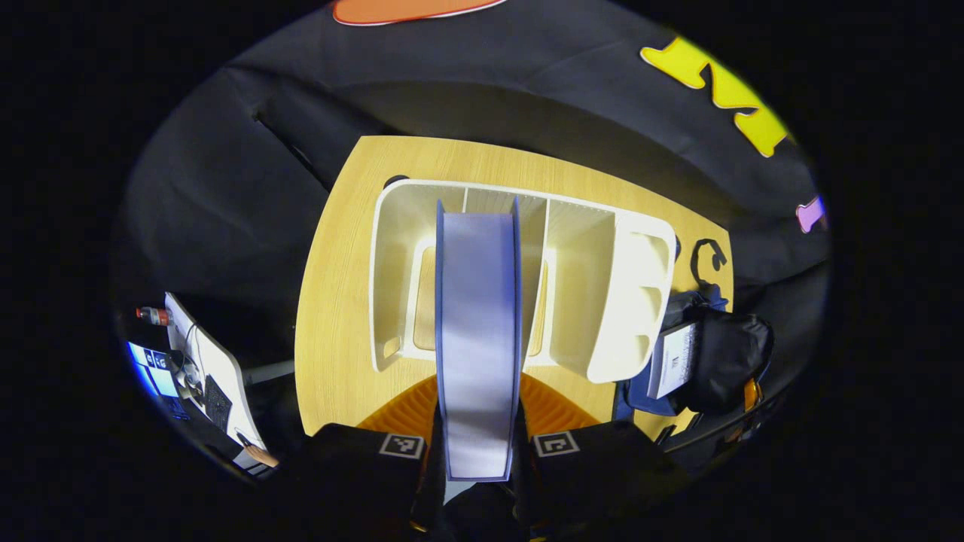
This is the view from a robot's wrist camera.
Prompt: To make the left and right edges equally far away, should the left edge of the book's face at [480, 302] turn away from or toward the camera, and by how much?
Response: Turn it away from the camera by 1°

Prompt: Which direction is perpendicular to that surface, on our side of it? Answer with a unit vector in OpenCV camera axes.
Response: x=0.03, y=-0.10, z=-0.99

